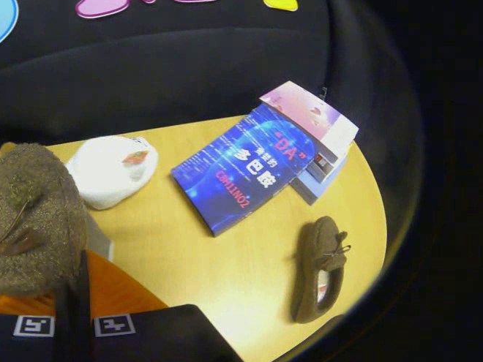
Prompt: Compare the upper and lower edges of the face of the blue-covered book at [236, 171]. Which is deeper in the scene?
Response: upper

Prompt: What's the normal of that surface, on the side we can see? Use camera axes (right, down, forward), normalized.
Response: [0.00, -0.43, -0.90]

